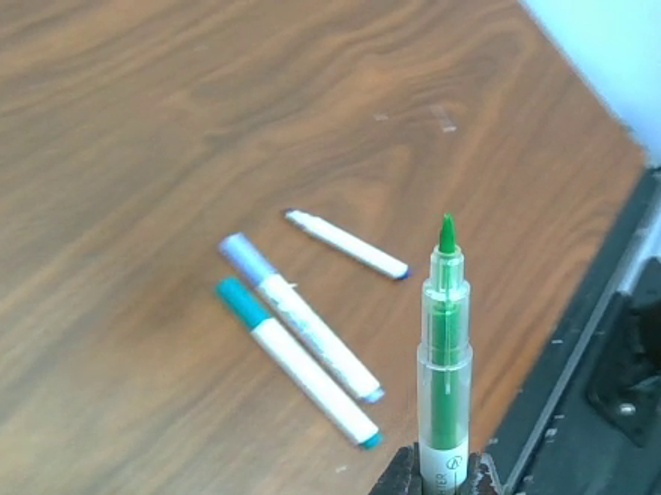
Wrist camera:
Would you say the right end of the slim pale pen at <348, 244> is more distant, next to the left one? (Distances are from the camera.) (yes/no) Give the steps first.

Ends: right <408, 276>; left <285, 210>
Axis, left to right (right, down, forward): [0.88, 0.45, 0.14]
Result: Yes.

